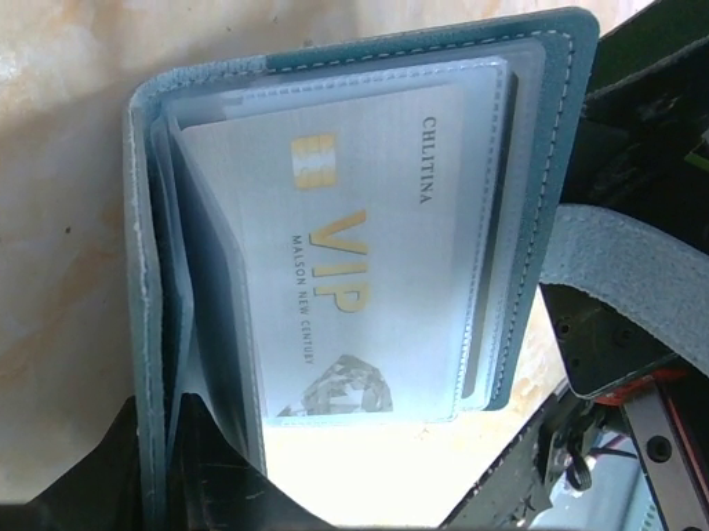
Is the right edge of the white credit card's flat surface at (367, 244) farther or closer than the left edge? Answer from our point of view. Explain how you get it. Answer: Normal (right, down, forward): x=0.19, y=0.51, z=-0.84
Result: Farther
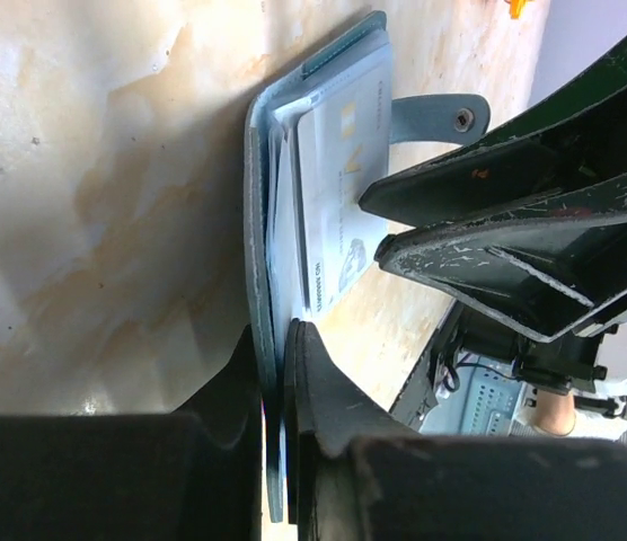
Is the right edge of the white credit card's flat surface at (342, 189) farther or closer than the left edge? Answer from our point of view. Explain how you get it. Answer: Normal (right, down, forward): x=0.83, y=0.31, z=-0.47
Result: Farther
